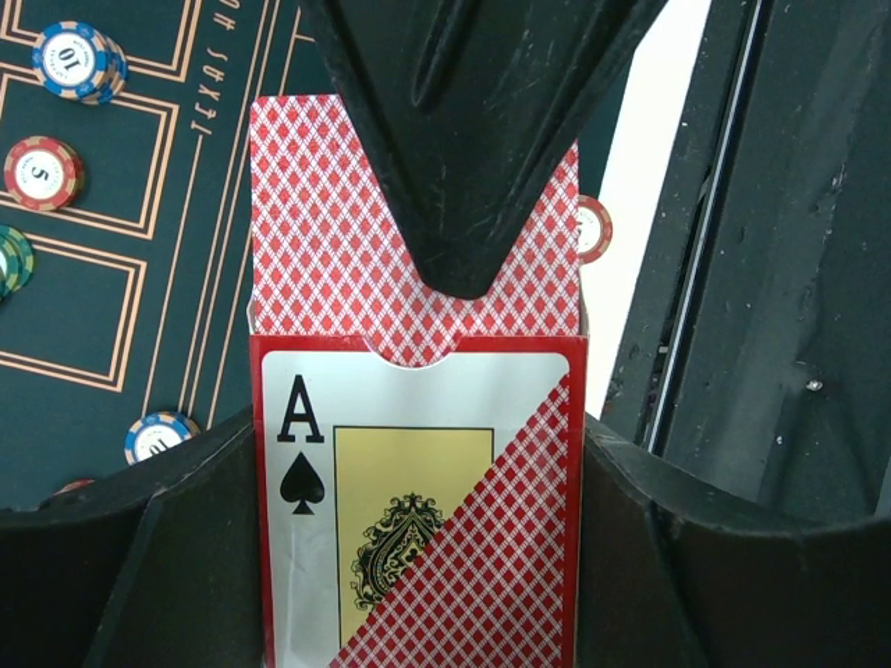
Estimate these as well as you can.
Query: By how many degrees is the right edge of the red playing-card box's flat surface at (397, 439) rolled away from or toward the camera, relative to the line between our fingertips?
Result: 2° toward the camera
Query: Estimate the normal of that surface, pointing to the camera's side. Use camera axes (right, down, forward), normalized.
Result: [-0.04, 0.01, -1.00]
